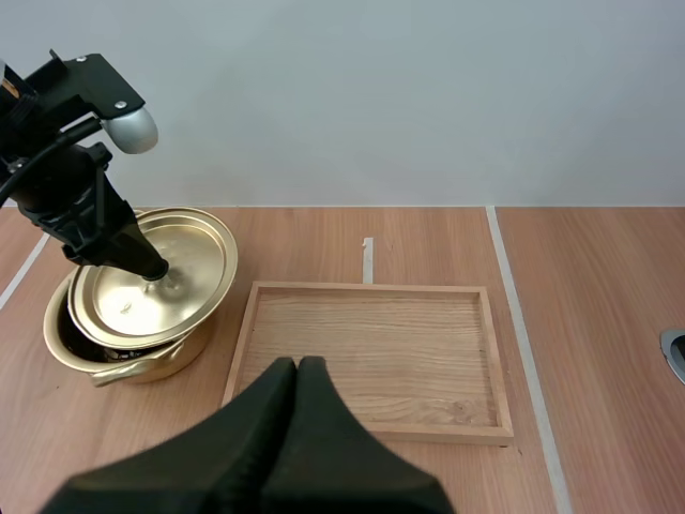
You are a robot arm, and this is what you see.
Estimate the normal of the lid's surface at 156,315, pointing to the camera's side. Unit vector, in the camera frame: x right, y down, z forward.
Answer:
x=-0.05, y=-0.62, z=-0.78
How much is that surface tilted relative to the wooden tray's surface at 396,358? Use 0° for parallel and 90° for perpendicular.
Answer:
2°
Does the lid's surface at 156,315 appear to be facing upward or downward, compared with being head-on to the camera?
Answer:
upward
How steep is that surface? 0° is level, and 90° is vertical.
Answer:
2°
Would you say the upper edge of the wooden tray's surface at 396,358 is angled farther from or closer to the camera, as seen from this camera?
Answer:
farther from the camera
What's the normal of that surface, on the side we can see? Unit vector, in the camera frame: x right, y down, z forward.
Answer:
x=-0.06, y=-0.64, z=-0.76
